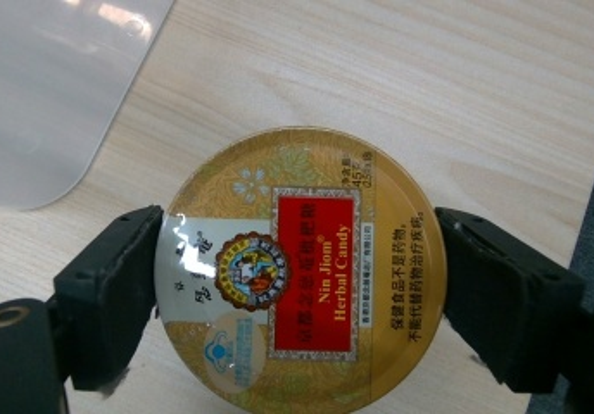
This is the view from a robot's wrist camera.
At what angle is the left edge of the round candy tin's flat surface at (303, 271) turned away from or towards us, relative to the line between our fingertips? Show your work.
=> Normal (right, down, forward): (0.10, -0.08, -0.99)
Line between the fingertips: (1.00, 0.01, 0.09)
Result: 0 deg
